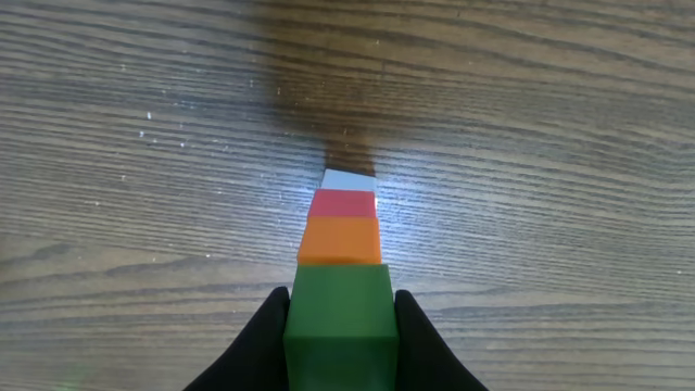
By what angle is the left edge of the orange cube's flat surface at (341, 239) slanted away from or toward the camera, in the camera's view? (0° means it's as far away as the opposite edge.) Toward by 6 degrees.
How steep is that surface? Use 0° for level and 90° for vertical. 85 degrees.
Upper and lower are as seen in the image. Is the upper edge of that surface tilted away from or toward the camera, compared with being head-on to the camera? Away.
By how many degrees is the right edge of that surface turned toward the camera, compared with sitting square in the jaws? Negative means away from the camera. -3
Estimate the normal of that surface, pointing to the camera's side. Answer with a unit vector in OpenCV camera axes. x=0.07, y=-0.88, z=-0.48
